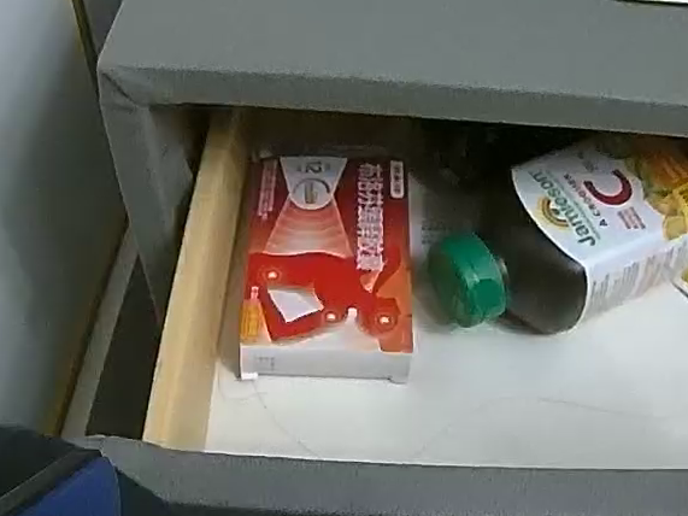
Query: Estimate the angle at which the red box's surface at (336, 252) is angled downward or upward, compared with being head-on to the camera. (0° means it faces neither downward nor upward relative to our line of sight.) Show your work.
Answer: Normal (right, down, forward): [0.06, -0.53, -0.85]
Result: 32° up
